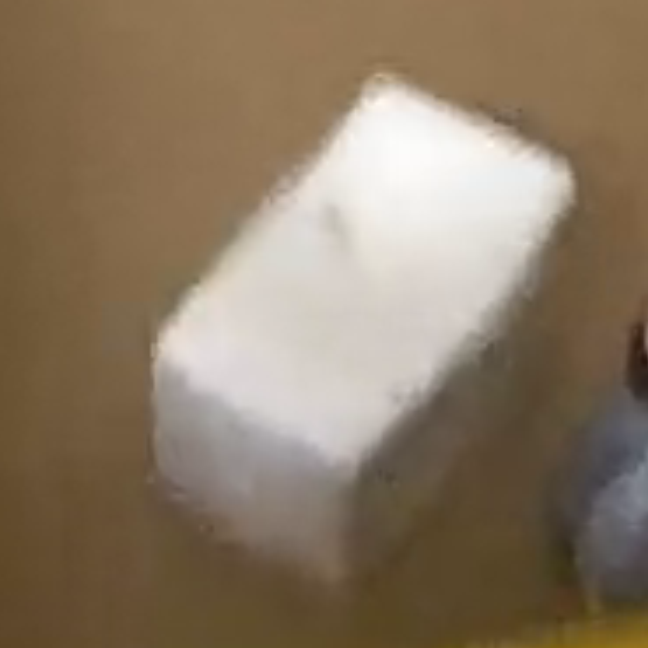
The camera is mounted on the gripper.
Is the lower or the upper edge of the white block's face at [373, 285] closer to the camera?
The lower edge

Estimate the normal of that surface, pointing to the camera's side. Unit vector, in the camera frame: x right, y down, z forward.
(0.01, -0.56, -0.83)

